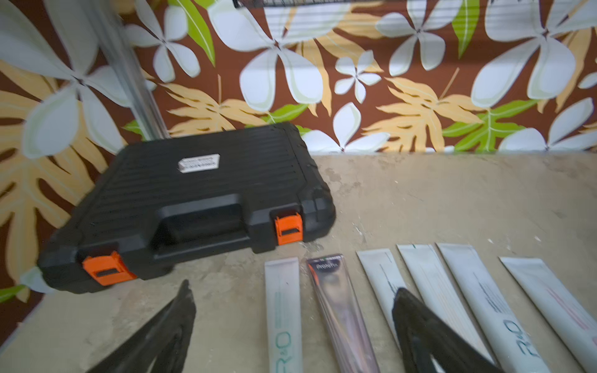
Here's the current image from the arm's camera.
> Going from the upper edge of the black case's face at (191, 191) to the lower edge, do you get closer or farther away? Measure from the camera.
closer
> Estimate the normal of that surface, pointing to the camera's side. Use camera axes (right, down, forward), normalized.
[-0.03, -0.77, -0.64]
